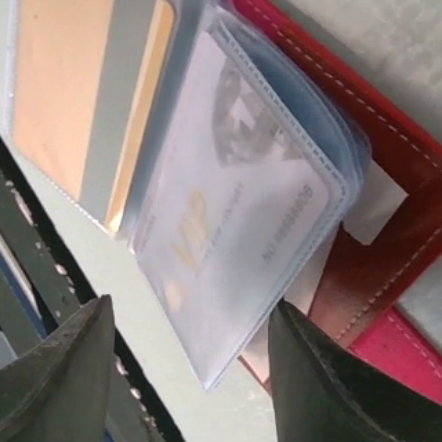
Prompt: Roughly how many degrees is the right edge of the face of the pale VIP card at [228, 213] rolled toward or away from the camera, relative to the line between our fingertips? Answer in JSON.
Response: {"direction": "toward", "degrees": 52}

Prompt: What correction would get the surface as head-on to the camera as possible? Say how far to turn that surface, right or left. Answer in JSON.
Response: {"turn": "right", "degrees": 51}

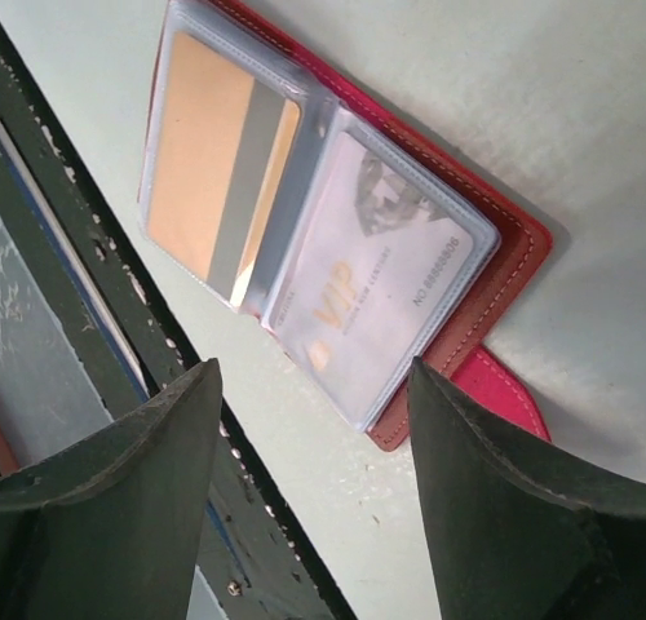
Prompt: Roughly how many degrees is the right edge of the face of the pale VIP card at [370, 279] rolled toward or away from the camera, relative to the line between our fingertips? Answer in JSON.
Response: {"direction": "toward", "degrees": 44}

